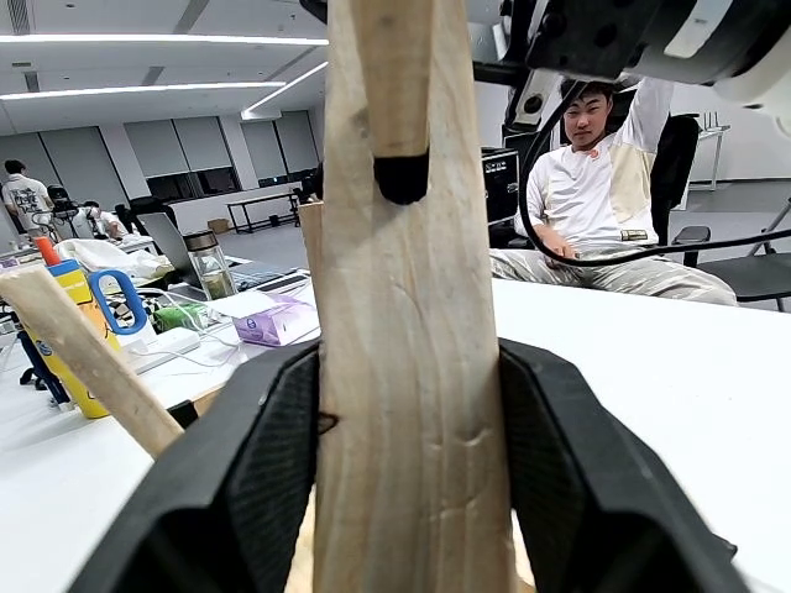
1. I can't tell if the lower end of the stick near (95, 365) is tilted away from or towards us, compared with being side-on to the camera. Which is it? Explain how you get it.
Ends: lower (168, 447); upper (13, 269)
Axis, upper to lower (right, down, forward): [0.39, 0.86, 0.33]
Result: Away
